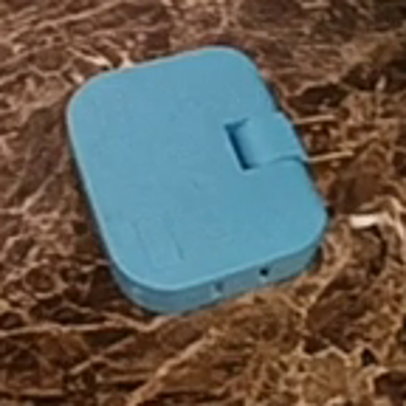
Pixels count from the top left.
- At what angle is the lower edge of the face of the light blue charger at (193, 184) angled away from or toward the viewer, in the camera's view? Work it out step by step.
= Normal (right, down, forward): x=0.05, y=-0.47, z=-0.88
Result: 29 deg toward the viewer.
